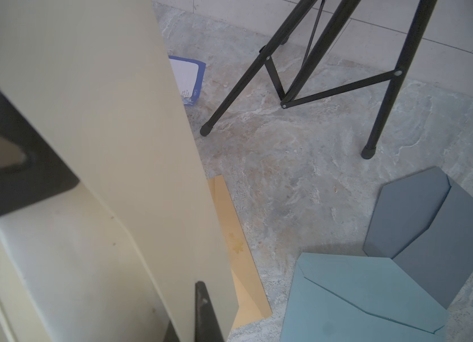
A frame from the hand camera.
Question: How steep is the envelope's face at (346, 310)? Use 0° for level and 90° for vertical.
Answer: 5 degrees

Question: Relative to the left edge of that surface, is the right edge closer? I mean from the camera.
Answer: No

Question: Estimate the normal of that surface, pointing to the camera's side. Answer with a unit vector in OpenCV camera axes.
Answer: [0.20, -0.28, -0.94]

